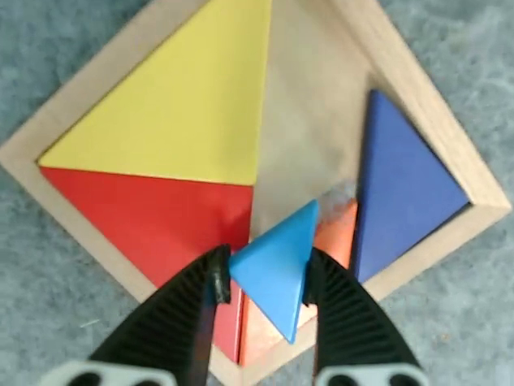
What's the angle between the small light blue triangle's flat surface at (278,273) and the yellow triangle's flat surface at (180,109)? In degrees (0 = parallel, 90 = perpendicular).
11 degrees
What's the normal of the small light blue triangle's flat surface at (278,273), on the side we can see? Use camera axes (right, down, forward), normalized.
[-0.05, 0.05, -1.00]
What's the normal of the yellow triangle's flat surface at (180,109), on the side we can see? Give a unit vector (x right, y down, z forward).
[-0.04, 0.24, -0.97]
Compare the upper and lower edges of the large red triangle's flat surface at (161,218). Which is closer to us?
the upper edge
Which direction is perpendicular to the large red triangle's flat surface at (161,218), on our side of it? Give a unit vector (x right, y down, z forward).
[-0.03, 0.27, -0.96]
